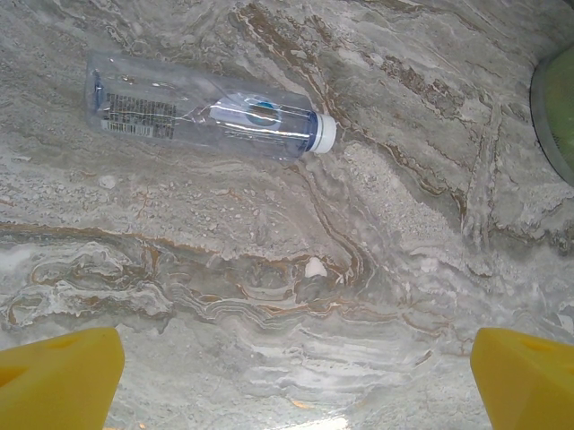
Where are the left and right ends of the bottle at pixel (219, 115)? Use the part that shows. (85, 87) and (334, 139)
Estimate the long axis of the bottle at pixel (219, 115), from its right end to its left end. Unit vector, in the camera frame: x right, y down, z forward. (-0.90, -0.08, -0.44)
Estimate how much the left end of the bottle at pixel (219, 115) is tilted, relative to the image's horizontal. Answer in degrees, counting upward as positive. 12
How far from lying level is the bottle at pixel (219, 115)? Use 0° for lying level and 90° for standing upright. 4°.
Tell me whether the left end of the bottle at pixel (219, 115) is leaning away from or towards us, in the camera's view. Towards us.
